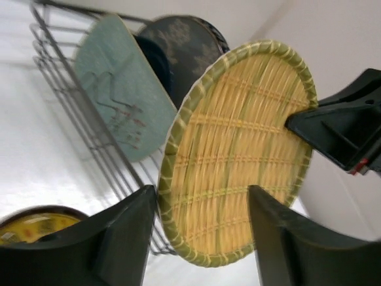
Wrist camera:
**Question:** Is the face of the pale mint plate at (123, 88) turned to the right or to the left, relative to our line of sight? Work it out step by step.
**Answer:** Normal (right, down, forward): (-0.46, 0.15, -0.87)
Result: Left

